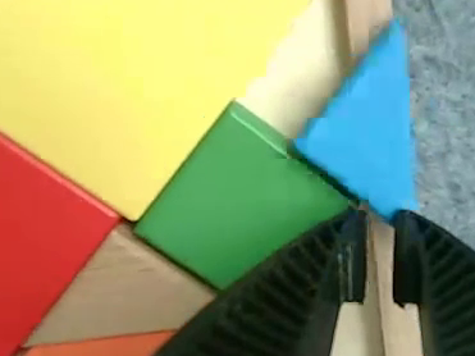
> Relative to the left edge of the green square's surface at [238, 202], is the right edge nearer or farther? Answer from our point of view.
Nearer.
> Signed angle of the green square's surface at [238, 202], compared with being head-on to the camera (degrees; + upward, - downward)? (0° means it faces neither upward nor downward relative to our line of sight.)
-21
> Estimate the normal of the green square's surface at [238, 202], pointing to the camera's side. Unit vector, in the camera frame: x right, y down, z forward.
x=-0.15, y=0.32, z=-0.94
